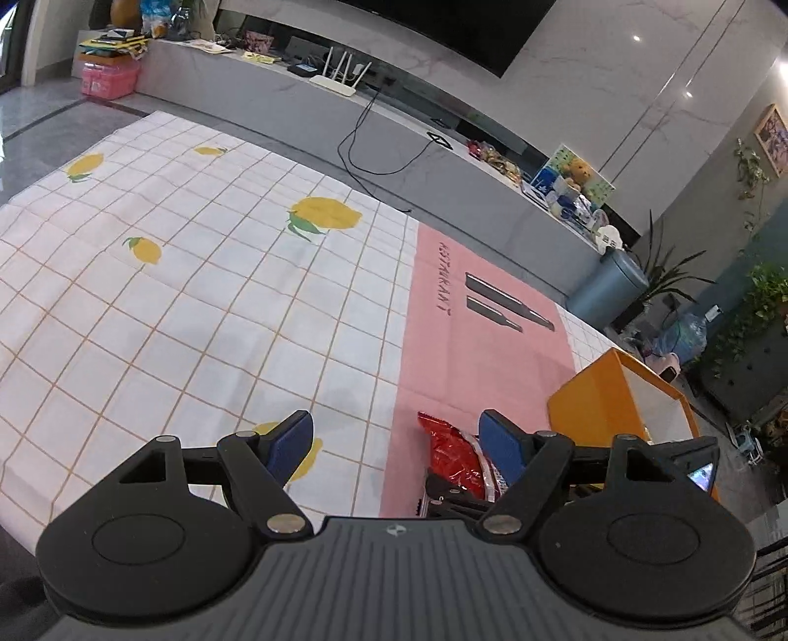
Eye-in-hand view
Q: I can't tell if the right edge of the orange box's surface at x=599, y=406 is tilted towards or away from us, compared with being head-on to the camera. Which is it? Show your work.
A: Normal (right, down, forward): (-0.89, -0.36, -0.27)
Result: Towards
